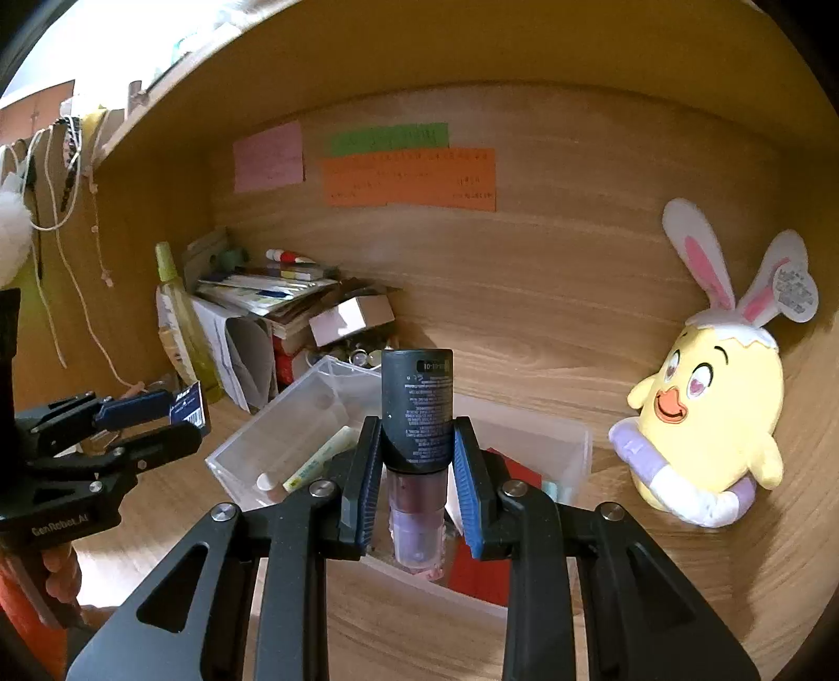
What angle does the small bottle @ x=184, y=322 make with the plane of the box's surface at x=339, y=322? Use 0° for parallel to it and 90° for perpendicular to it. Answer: 19 deg
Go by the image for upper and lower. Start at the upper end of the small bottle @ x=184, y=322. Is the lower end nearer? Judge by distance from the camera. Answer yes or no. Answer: No
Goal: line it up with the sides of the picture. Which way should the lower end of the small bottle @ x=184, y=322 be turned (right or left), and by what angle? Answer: Turn it 21 deg left
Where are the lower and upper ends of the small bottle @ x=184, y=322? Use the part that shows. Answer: x=219, y=399 and x=159, y=242
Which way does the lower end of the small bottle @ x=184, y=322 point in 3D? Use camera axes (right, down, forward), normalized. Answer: (0.08, 0.86, 0.51)
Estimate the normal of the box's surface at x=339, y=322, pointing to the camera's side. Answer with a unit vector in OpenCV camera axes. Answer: (-0.35, 0.20, -0.92)
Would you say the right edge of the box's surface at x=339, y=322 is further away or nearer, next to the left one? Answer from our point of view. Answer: Nearer
